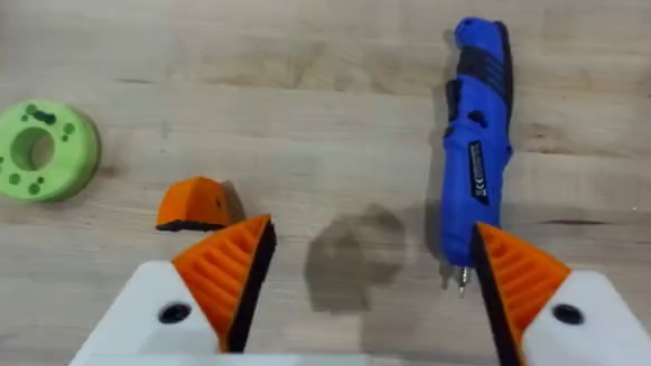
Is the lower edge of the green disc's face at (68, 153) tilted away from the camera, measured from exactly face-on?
No.
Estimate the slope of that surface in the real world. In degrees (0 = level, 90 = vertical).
1 degree.
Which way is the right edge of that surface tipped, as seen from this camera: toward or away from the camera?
Toward the camera.
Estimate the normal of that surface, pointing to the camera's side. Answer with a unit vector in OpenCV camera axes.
x=-0.10, y=-0.15, z=-0.98
